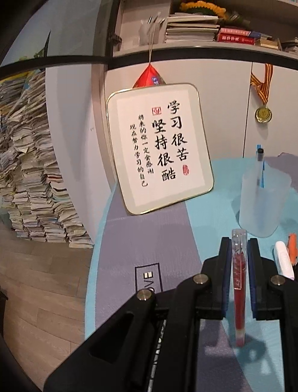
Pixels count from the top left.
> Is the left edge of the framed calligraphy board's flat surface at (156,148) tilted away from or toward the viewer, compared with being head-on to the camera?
toward
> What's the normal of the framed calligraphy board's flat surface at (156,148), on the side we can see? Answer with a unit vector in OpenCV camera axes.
[0.10, 0.11, -0.99]
